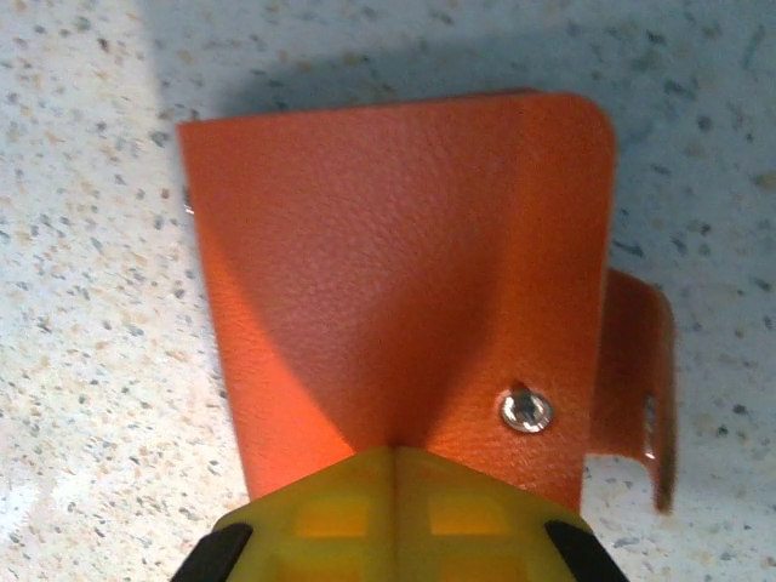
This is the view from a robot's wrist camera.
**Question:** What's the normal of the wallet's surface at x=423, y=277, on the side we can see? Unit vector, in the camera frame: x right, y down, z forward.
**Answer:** x=-0.27, y=0.35, z=-0.89

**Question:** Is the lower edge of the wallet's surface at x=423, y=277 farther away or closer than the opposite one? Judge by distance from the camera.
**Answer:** farther away

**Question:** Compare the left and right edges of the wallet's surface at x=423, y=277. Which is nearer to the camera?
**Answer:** right

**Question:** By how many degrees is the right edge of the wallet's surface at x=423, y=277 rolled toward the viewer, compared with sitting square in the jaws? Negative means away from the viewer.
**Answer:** 15

